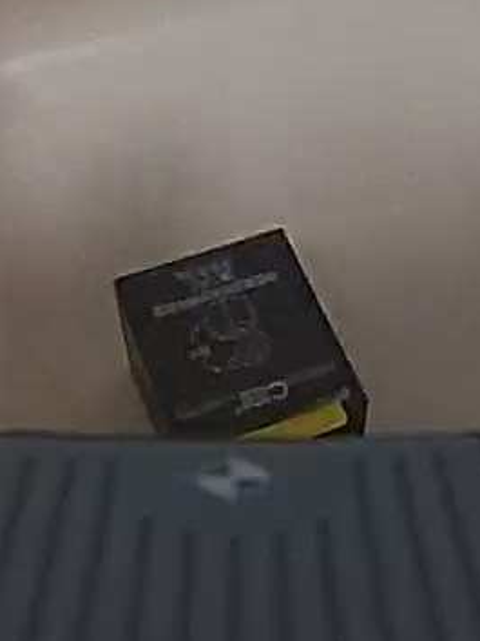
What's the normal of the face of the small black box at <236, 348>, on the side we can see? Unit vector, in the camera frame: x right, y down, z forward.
(-0.13, -0.53, -0.84)
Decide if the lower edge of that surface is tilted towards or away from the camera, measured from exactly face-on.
Towards
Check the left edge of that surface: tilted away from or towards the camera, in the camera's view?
Away
